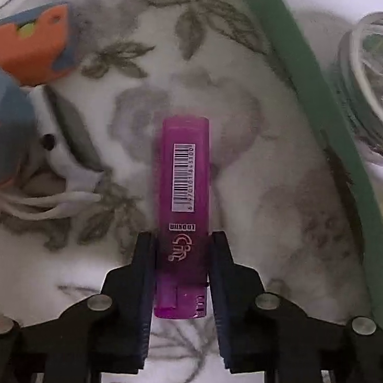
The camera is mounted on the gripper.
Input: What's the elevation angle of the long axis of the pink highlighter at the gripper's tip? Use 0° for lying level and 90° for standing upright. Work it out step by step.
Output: Ends: upper (186,116); lower (180,319)
Axis, lower to upper (right, down, forward): [0.03, -1.00, 0.08]
Up: [0.06, -0.11, -0.99]
Result: 2°
